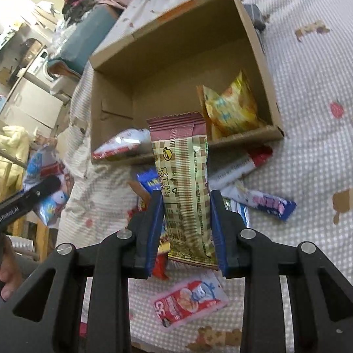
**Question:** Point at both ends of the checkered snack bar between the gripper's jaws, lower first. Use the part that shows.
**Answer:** x=192, y=269 and x=177, y=114

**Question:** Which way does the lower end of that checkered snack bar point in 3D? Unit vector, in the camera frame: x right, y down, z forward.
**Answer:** x=0.10, y=0.96, z=0.26

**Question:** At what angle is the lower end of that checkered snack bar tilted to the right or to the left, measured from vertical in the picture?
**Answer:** right by 6 degrees

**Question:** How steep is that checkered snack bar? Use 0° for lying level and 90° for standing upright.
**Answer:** 33 degrees

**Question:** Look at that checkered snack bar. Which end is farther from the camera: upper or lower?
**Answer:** lower

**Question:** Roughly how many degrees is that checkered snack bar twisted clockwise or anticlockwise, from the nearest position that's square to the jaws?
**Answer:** anticlockwise by 5 degrees

